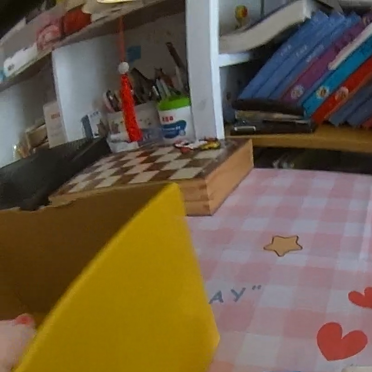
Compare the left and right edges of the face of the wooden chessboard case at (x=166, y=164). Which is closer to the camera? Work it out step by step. Normal (right, down, forward): (-0.22, -0.90, -0.37)
Result: the right edge
